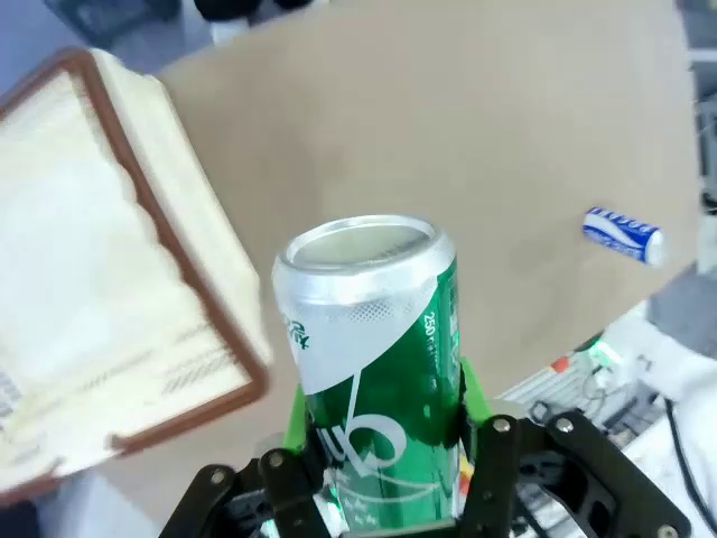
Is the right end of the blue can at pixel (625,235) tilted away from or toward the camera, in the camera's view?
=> toward
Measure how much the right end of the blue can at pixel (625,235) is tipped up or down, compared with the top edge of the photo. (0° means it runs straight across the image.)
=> 22 degrees down
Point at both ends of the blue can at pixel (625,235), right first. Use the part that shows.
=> (665,252) and (584,219)
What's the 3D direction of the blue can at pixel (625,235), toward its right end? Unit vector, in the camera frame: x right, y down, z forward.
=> [0.27, 0.34, -0.90]
